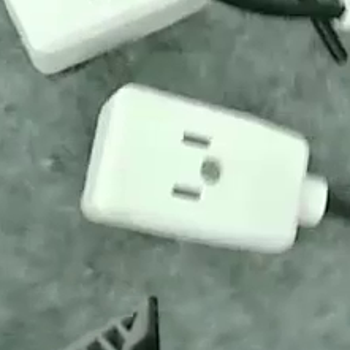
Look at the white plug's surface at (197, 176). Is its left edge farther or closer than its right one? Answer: Closer.
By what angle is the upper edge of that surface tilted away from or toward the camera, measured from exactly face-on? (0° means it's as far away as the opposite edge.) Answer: Away from the camera by 6 deg.
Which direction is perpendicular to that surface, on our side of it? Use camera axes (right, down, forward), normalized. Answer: [0.28, -0.09, -0.95]
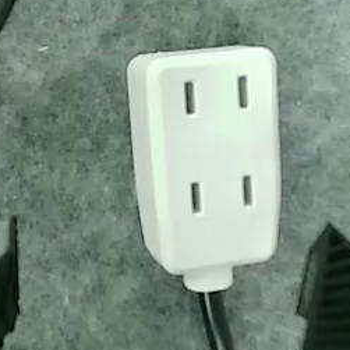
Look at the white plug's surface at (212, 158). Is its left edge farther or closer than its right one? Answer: Closer.
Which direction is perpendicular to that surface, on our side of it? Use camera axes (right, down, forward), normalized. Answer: [0.29, 0.18, -0.94]
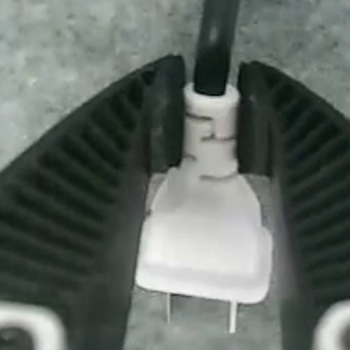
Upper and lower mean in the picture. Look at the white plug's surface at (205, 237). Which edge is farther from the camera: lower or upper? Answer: The lower edge.
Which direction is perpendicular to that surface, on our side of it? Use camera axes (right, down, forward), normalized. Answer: [-0.03, 0.14, -0.99]
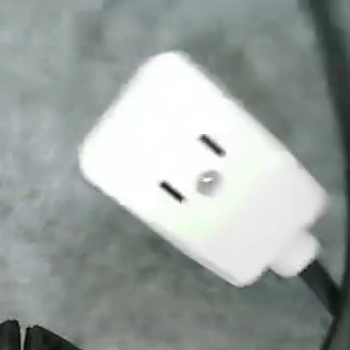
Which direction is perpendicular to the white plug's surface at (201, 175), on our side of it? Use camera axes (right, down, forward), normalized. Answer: [0.23, 0.20, -0.95]
